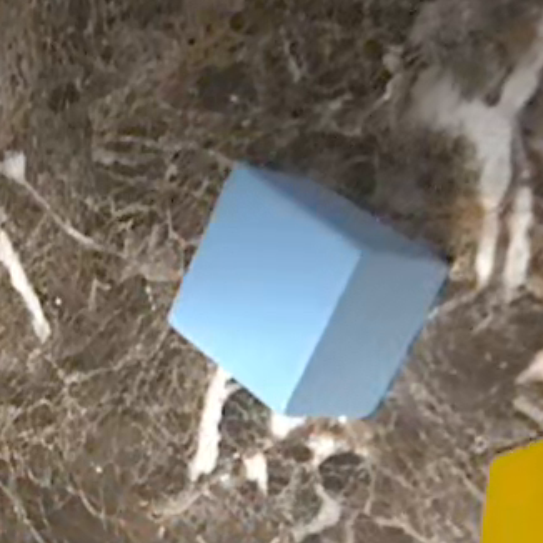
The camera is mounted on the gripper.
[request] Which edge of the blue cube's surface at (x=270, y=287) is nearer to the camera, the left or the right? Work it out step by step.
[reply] Normal (right, down, forward): x=-0.57, y=-0.04, z=-0.82
Result: right
